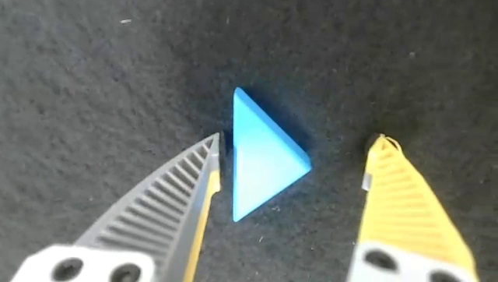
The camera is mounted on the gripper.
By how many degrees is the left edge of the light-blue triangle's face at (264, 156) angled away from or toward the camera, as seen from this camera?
0°.
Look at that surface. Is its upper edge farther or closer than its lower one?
Closer.
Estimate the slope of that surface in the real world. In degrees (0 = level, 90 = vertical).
5°.
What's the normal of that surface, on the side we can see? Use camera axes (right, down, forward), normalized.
[-0.04, 0.43, -0.90]
